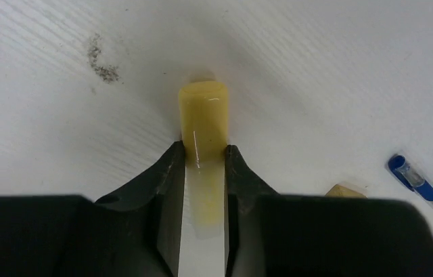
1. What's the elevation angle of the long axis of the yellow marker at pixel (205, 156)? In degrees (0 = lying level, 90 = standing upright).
2°
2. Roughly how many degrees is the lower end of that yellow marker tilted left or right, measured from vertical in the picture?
2° right
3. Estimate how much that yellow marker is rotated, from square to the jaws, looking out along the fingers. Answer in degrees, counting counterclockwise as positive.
1
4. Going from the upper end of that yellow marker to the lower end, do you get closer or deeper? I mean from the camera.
Deeper
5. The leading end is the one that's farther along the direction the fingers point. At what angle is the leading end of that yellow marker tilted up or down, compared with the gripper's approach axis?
74° up
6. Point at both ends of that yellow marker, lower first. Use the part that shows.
(208, 235) and (202, 81)
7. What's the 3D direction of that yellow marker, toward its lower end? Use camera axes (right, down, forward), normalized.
[0.00, 0.78, 0.62]
